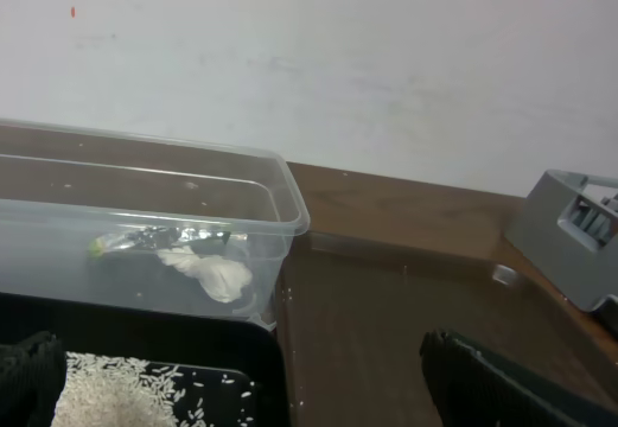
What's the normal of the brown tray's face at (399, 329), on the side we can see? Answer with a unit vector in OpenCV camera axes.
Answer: x=0.26, y=-0.83, z=-0.49
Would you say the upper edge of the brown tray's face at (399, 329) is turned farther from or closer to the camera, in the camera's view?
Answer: farther from the camera
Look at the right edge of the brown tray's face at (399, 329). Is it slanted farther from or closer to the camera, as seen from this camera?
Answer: farther from the camera
